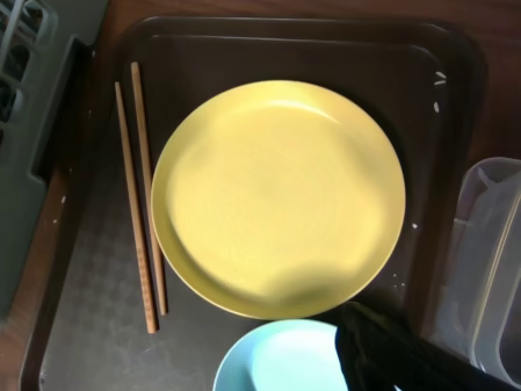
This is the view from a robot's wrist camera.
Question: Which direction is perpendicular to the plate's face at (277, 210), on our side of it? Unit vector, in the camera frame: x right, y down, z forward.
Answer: [-0.10, -0.16, -0.98]

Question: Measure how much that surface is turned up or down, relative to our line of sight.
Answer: Up by 7 deg

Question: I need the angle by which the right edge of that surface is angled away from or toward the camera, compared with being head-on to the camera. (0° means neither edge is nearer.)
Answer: Toward by 4 deg

